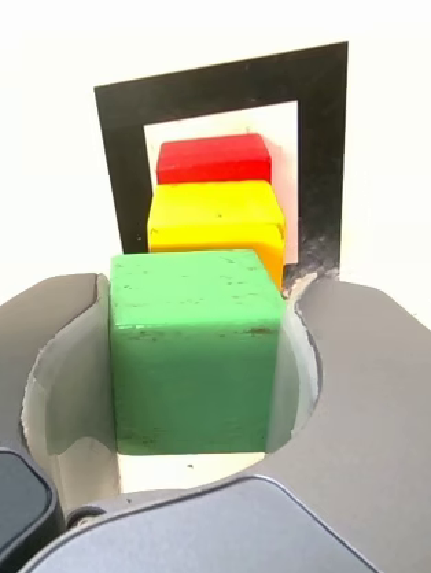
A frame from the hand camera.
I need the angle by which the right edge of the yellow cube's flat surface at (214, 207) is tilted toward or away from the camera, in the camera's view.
3° toward the camera.
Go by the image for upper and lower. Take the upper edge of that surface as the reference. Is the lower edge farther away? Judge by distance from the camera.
No.
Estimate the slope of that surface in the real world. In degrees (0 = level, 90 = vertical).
89°.
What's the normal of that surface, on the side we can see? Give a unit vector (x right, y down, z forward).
(0.00, -0.89, -0.47)
